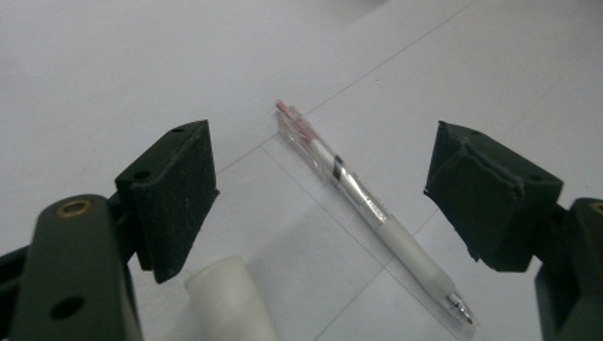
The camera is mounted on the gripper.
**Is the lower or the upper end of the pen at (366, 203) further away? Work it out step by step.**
Ends: lower (476, 325); upper (275, 104)
Axis, upper to lower (right, down, forward): (0.59, 0.69, -0.42)
Result: The upper end

